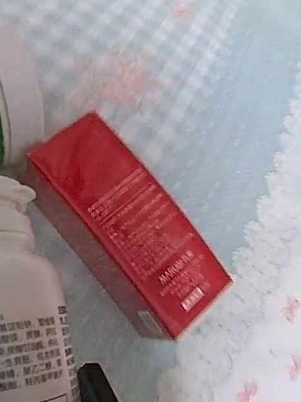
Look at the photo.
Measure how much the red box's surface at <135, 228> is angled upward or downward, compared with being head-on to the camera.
up by 16 deg
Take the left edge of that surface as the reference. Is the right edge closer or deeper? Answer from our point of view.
deeper
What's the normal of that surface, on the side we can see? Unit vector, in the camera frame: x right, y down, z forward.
[0.35, -0.32, -0.88]
